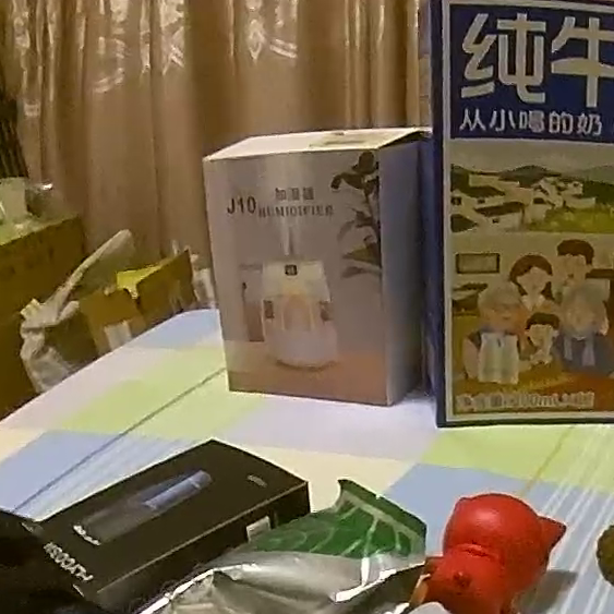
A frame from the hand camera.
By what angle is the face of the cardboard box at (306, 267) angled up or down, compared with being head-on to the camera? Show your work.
Normal (right, down, forward): (-0.50, 0.26, -0.83)
Result: 14° down
